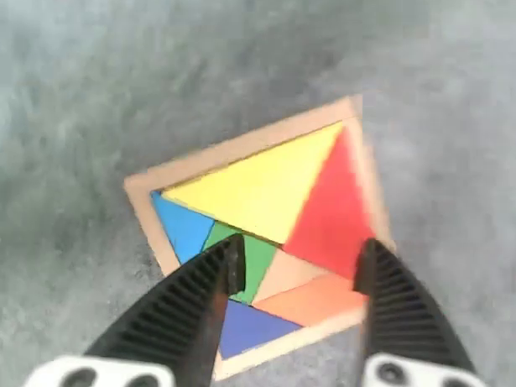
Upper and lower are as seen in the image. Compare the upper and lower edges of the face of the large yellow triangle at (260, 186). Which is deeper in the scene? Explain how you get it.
Normal (right, down, forward): [0.11, 0.22, -0.97]
Result: the lower edge
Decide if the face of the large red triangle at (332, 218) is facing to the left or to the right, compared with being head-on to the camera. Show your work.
Normal (right, down, forward): [0.10, 0.23, -0.97]
Result: to the right
